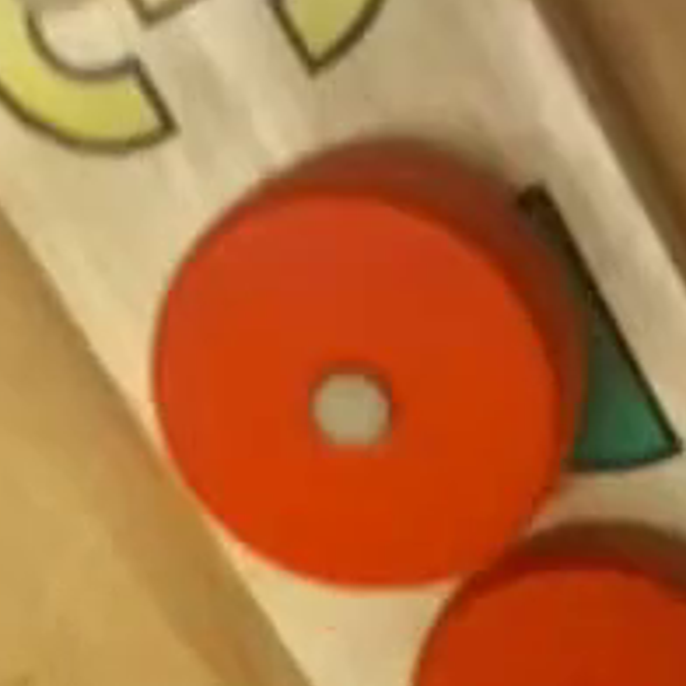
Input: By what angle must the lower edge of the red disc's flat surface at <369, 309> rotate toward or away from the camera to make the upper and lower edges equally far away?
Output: Turn it toward the camera by 18 degrees
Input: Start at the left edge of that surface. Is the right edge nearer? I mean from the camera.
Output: Yes
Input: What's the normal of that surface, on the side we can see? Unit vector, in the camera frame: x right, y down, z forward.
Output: [-0.21, 0.31, -0.93]
